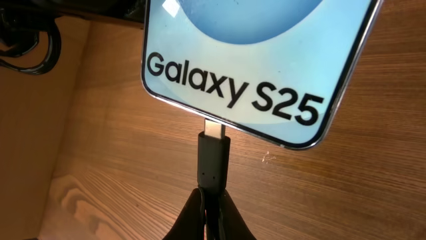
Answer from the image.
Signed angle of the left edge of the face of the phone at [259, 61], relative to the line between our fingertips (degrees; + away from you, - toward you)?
26
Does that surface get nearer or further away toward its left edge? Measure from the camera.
Further away.
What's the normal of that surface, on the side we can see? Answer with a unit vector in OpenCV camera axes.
[-0.43, 0.15, -0.89]
